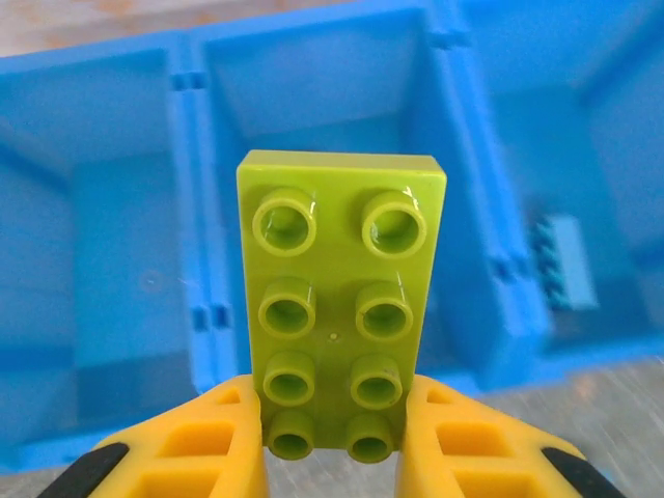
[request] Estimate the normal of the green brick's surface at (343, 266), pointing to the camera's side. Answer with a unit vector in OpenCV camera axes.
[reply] [-0.01, 0.37, -0.93]
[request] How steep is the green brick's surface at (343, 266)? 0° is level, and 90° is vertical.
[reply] 33 deg.
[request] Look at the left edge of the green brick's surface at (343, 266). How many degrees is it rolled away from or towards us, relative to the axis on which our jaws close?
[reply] 0 deg.
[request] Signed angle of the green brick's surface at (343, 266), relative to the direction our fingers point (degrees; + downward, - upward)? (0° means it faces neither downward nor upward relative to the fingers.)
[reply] -4
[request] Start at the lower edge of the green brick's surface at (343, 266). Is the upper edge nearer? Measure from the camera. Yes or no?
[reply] Yes.
